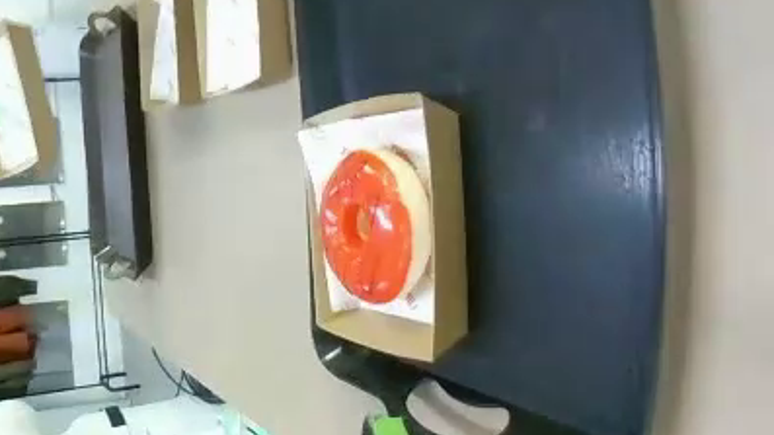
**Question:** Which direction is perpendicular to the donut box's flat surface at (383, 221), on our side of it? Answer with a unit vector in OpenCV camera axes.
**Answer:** x=-0.74, y=0.06, z=-0.67

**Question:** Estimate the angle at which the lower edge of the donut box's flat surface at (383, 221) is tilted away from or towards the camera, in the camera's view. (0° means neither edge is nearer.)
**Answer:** 5° away from the camera

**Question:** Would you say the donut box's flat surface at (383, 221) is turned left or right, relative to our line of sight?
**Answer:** left

